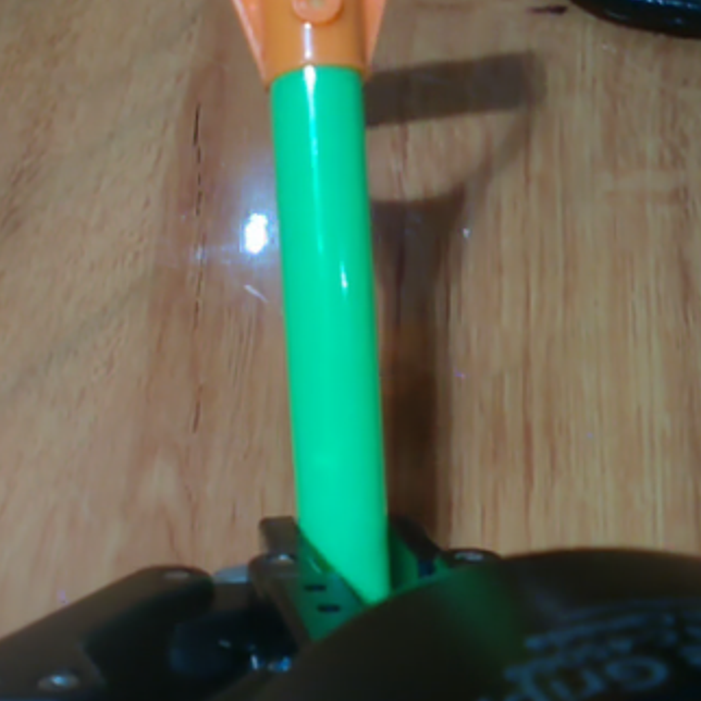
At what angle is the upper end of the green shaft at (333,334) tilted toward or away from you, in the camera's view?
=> 2 degrees away
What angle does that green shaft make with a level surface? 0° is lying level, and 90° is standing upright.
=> 25 degrees
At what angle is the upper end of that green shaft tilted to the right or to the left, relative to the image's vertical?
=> 3 degrees left
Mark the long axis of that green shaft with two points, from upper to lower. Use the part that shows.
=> (318,67) and (349,602)
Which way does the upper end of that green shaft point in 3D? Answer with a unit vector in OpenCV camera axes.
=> (-0.06, -1.00, 0.02)
